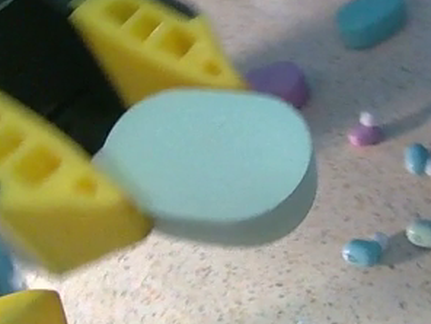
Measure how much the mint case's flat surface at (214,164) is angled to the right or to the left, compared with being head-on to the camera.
left by 11°

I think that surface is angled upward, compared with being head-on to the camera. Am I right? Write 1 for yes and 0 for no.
1

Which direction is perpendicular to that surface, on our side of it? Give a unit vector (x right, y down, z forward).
x=-0.17, y=-0.47, z=-0.86

